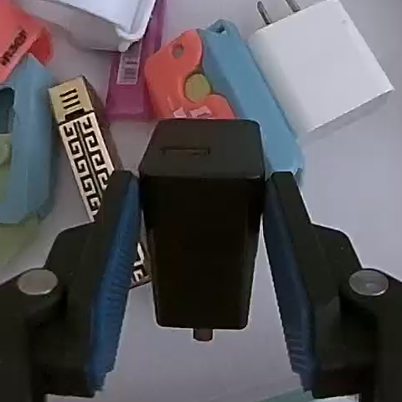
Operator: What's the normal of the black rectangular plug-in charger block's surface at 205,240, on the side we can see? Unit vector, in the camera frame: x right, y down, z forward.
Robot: x=0.01, y=0.63, z=-0.77
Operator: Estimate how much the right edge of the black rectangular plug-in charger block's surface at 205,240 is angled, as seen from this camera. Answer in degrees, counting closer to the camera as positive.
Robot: -1
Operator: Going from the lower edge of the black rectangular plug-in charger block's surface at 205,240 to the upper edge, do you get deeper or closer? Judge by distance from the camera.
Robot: Closer.
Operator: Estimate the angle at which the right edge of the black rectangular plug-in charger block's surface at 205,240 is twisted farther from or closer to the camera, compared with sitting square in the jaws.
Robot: 0 degrees.
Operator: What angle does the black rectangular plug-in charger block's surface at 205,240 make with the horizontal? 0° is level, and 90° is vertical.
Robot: 46 degrees.
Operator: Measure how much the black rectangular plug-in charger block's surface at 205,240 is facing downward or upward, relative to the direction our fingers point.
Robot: 8 degrees down.
